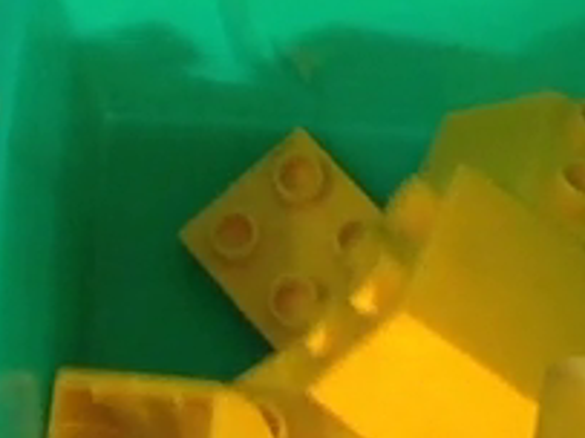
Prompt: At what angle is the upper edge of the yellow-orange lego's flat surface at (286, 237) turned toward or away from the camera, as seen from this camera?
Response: 11 degrees away from the camera

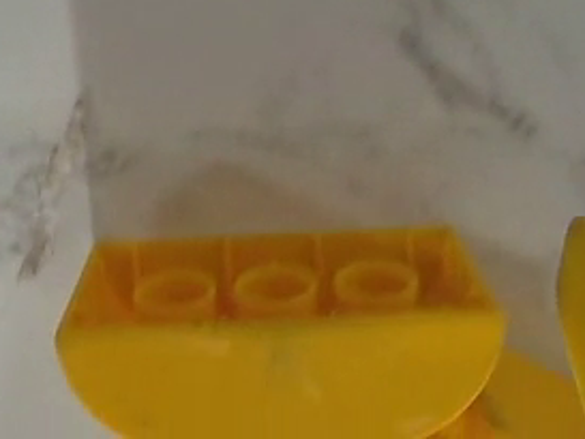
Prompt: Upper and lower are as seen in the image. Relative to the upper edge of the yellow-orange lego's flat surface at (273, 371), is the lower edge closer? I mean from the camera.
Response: Nope

